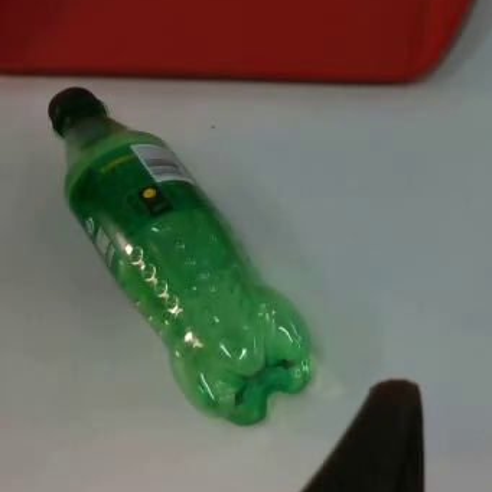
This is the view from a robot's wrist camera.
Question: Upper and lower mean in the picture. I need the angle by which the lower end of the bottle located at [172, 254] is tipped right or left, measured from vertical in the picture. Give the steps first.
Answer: Ends: lower [274, 410]; upper [64, 91]
Result: Right by 33 degrees.

